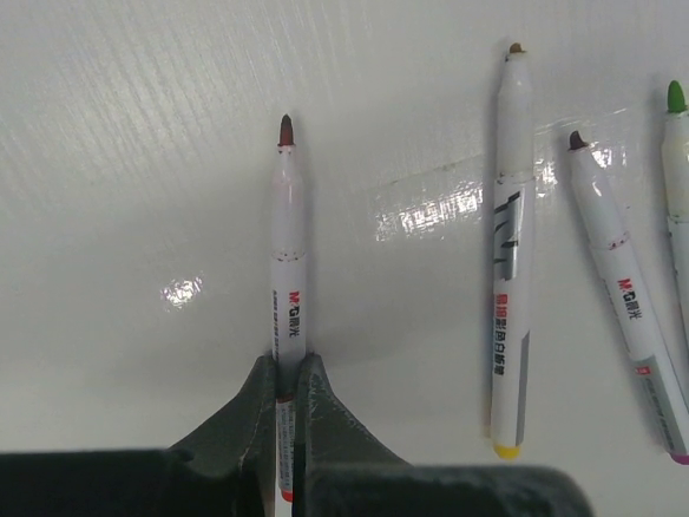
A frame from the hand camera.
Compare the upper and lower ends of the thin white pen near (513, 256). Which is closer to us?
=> The upper end.
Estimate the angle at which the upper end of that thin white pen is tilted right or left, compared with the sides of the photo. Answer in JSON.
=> {"direction": "right", "degrees": 2}
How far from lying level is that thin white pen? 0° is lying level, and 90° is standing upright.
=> 2°.
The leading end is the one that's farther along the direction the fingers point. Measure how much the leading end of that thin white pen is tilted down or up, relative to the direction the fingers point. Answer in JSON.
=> {"direction": "up", "degrees": 69}
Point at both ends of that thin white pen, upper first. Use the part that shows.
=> (518, 43) and (505, 458)
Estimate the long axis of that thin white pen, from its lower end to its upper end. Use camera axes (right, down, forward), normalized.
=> (-0.14, -0.91, -0.39)
